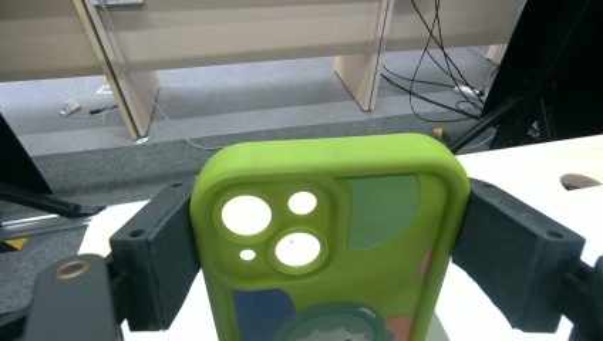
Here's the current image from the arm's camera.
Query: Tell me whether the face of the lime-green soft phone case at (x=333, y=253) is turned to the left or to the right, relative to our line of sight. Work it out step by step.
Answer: Normal (right, down, forward): [0.08, 0.40, -0.91]
Result: right
